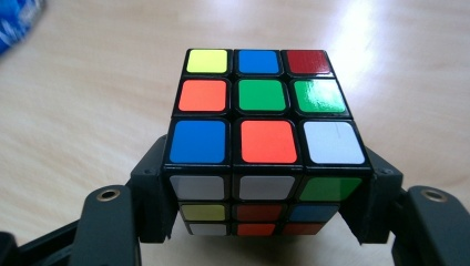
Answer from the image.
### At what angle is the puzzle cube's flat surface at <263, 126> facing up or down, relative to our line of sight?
39 degrees up

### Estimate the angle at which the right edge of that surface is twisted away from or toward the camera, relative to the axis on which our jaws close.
0 degrees

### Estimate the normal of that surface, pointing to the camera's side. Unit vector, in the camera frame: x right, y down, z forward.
[0.02, -0.61, -0.80]

